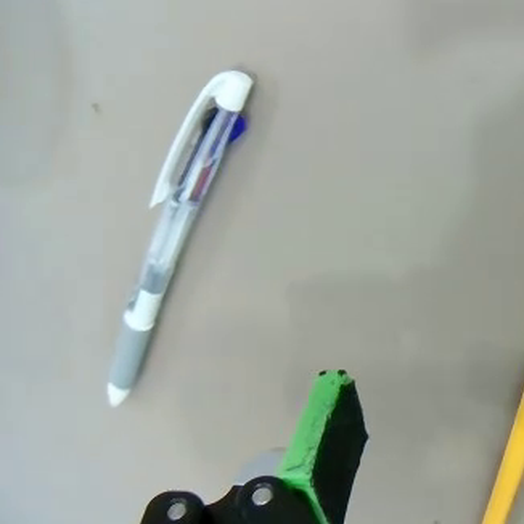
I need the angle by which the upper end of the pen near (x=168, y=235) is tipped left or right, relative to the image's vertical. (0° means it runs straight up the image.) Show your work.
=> Ends: upper (x=237, y=70); lower (x=118, y=408)
Result: 19 degrees right
